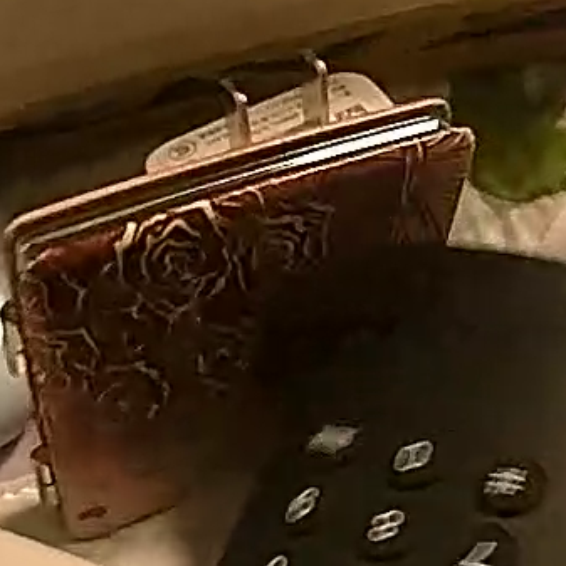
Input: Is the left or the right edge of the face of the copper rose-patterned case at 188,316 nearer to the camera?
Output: Left
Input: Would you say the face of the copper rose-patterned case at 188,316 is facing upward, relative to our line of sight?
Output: No
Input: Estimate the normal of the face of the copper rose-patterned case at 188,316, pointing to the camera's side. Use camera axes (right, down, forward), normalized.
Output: (0.44, 0.60, -0.67)
